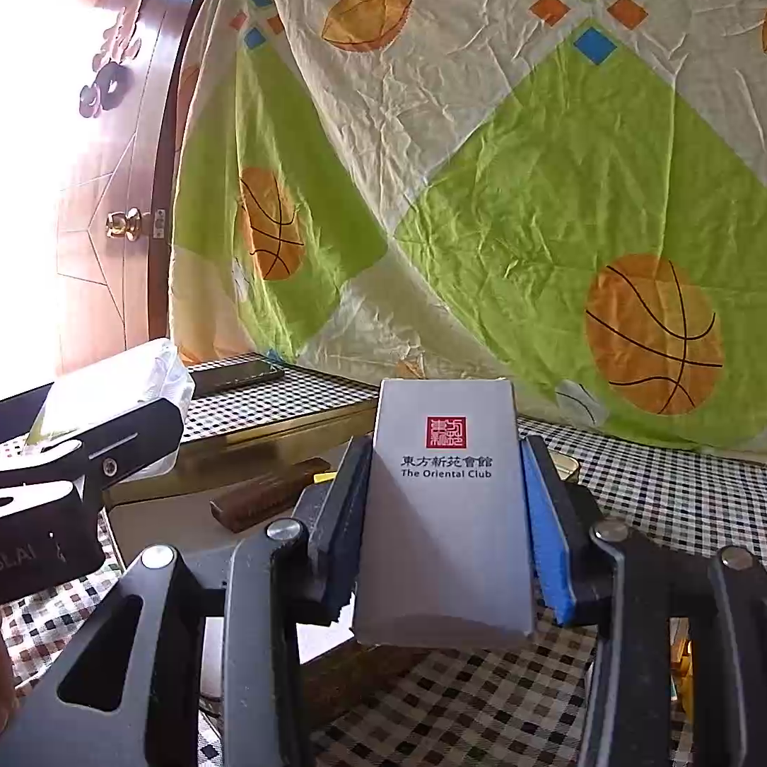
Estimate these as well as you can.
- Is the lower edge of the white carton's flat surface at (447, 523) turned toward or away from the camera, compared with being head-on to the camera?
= toward the camera
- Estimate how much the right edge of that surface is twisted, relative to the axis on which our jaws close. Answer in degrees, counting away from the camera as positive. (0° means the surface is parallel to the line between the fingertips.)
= -1
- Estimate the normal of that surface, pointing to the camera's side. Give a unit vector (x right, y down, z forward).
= x=-0.11, y=-0.64, z=-0.76
